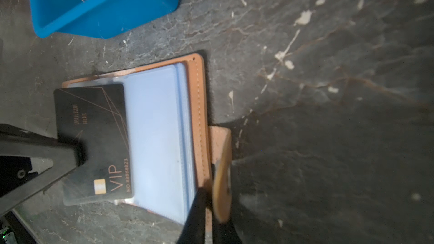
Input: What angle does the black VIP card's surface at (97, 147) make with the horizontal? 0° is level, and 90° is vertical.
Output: 25°
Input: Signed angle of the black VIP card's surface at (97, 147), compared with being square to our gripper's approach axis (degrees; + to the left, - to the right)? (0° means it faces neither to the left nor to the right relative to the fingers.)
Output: 1
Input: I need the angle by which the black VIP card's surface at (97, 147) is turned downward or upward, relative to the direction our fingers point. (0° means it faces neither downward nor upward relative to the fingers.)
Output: 25° up
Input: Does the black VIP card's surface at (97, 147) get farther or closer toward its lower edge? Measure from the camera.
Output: farther
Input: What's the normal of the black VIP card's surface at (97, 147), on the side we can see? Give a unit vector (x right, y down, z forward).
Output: [0.05, 0.12, -0.99]
